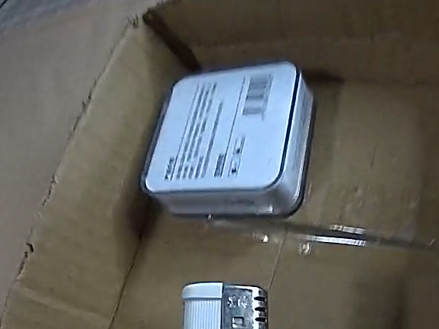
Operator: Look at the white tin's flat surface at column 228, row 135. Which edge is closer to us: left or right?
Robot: The right edge
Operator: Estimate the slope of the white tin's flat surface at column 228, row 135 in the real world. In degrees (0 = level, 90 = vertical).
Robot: 0°
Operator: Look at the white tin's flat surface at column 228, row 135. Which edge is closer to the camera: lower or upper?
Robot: The lower edge
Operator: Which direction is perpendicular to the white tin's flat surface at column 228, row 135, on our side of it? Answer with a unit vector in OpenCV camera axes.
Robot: [-0.44, -0.49, -0.75]
